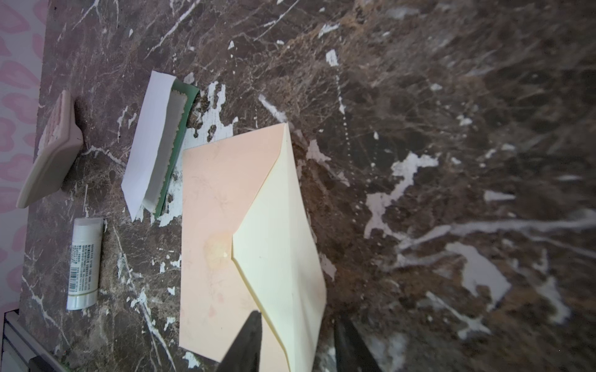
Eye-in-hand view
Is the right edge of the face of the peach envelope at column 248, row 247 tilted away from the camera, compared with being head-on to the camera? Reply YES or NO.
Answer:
NO
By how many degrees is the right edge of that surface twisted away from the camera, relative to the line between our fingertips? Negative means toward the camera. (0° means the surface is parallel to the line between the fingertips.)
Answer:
-28
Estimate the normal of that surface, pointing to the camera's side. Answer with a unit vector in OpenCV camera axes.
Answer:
(-0.46, -0.08, -0.89)
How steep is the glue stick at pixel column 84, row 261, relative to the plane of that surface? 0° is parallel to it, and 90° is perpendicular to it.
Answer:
0°
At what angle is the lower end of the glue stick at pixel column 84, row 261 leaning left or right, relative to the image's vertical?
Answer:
5° left
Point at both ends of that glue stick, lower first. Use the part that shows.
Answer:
column 80, row 309 and column 88, row 217
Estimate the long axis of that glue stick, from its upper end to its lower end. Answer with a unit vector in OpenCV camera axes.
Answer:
(-0.04, 1.00, -0.06)
